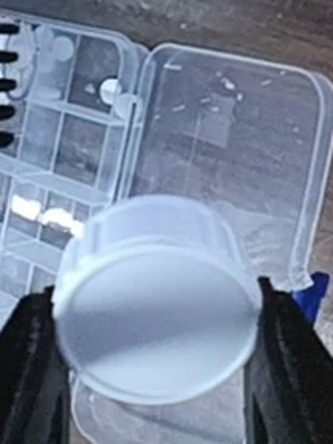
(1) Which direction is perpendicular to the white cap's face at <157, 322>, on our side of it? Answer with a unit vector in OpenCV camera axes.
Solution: x=0.05, y=0.46, z=-0.89
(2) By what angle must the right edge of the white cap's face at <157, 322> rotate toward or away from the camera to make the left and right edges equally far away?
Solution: Turn it 2° toward the camera
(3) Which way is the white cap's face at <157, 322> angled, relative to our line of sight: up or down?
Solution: Down
